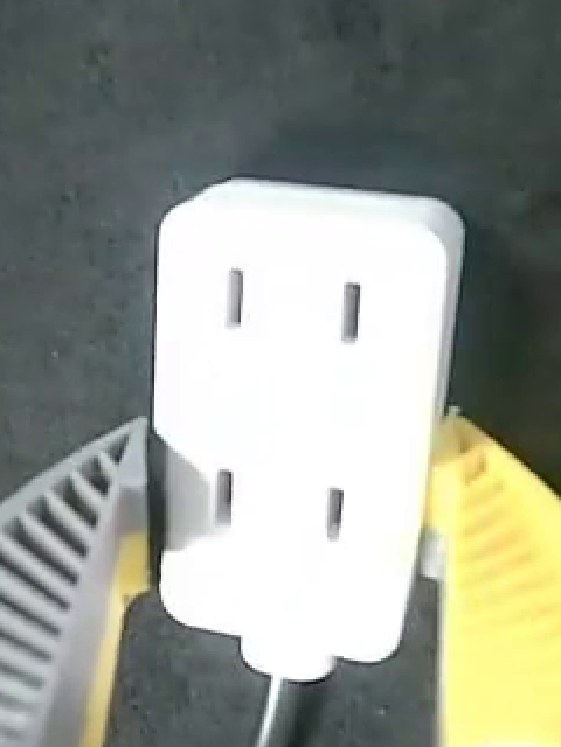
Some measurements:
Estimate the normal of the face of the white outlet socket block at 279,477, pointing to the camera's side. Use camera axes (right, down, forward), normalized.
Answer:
[-0.23, 0.31, -0.92]
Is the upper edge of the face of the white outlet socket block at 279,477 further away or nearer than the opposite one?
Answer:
nearer
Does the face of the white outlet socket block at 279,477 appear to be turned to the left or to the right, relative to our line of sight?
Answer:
left
